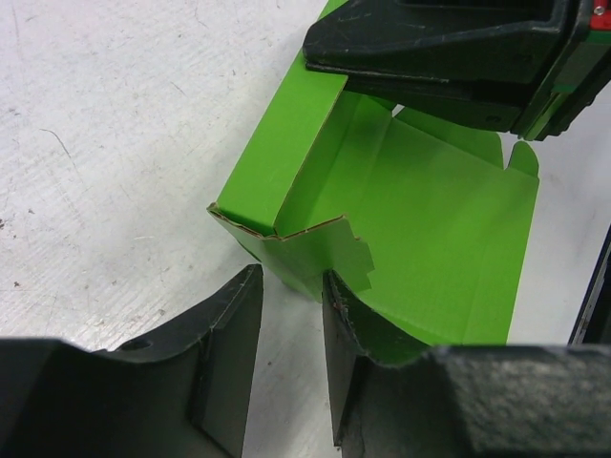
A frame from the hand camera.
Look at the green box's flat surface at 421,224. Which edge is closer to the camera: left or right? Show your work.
Normal (right, down, forward): x=0.18, y=-0.29, z=-0.94
Result: left

